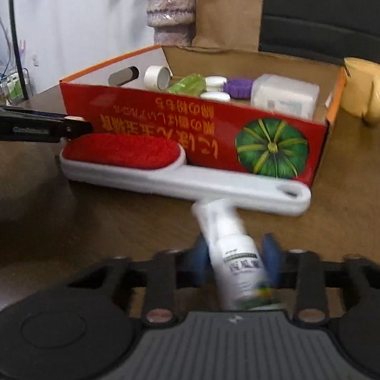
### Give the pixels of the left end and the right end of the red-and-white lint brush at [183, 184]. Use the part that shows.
[58, 168] and [311, 197]

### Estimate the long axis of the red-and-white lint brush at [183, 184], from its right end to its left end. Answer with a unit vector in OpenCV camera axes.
(-0.96, -0.11, 0.24)

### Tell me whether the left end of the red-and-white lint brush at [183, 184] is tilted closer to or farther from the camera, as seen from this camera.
Farther from the camera.

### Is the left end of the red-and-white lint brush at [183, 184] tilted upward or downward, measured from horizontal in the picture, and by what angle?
Upward by 6°.

